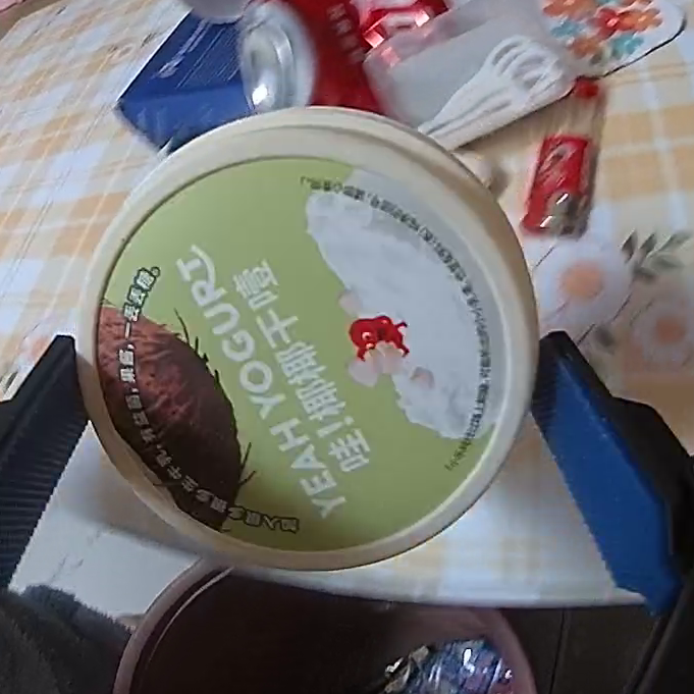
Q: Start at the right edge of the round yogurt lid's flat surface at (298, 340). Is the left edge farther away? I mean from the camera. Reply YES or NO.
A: YES
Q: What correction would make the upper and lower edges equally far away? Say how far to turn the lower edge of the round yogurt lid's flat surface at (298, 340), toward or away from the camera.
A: Turn it 15° toward the camera.
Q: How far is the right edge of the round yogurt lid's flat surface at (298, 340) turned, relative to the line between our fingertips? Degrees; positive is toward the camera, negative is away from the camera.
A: 8
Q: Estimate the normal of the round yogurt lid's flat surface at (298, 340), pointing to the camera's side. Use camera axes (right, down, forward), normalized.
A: (-0.09, 0.27, -0.96)
